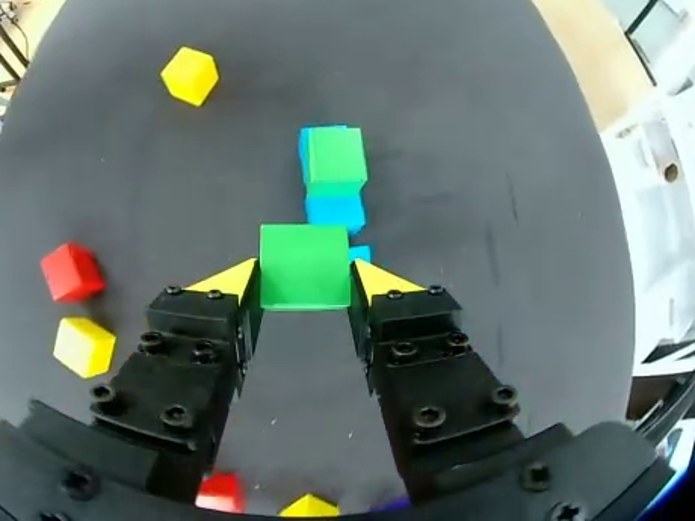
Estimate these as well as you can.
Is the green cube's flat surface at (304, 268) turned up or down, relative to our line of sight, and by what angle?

up by 3°

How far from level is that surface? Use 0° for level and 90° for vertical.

4°

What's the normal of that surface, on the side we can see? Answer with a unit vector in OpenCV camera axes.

(0.11, -0.08, -0.99)

